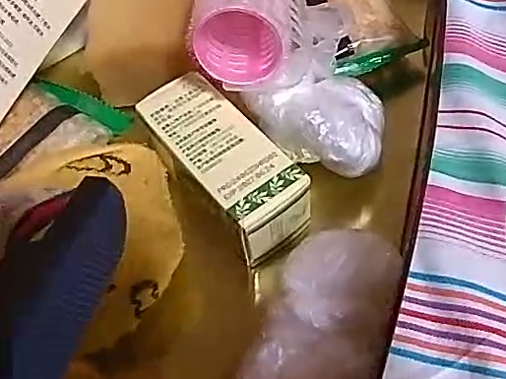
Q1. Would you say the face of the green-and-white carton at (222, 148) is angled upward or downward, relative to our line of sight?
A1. Up.

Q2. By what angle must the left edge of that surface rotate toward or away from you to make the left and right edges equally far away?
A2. Turn it 8° toward me.

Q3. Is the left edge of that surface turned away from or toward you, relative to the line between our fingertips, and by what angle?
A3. 0°.

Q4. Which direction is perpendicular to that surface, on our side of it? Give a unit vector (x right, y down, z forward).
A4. (-0.07, -0.54, -0.84)

